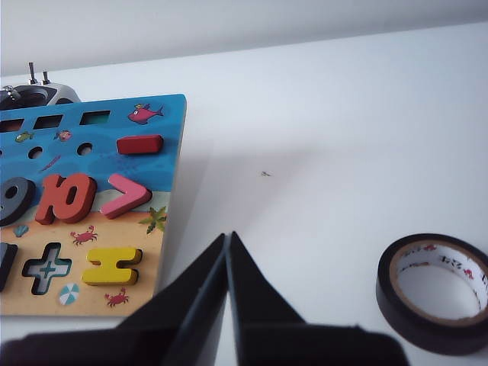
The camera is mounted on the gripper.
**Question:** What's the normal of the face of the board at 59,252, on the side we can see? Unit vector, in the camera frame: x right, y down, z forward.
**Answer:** (-0.14, -0.47, -0.87)

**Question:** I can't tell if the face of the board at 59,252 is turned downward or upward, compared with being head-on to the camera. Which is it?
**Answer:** Up

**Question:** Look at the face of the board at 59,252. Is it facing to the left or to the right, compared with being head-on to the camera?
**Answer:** Left

